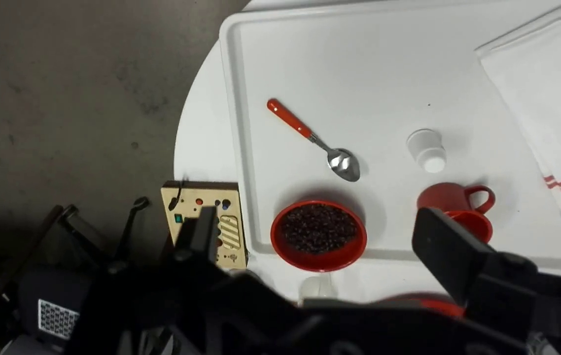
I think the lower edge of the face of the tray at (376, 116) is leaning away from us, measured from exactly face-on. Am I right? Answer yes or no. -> yes
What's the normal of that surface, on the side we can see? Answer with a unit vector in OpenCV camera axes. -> [-0.18, 0.53, -0.83]
